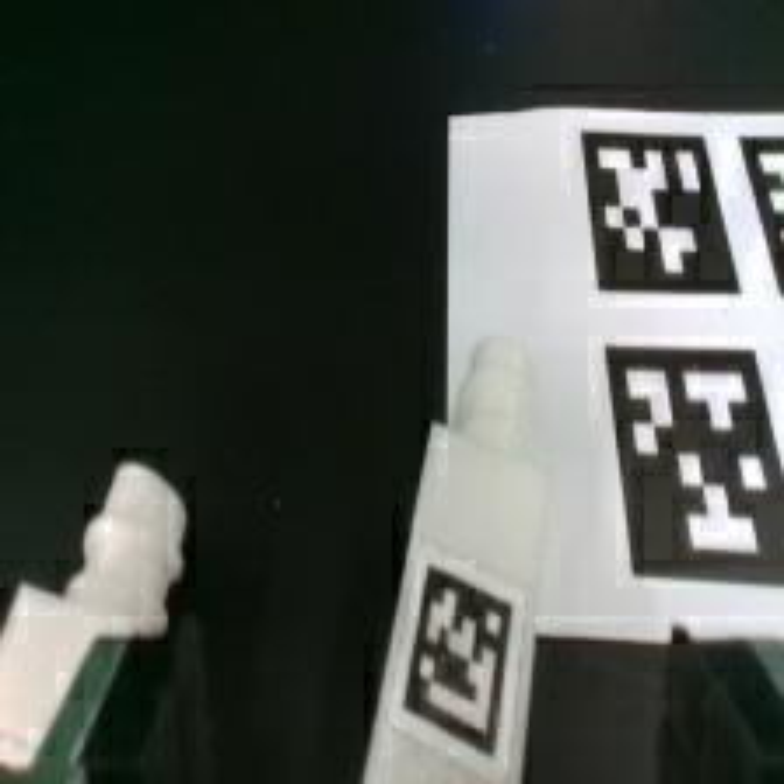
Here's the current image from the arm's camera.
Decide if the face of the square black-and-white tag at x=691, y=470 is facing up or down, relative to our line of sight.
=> Up.
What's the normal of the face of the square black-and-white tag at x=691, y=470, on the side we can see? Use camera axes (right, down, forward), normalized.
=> x=-0.06, y=-0.61, z=-0.79
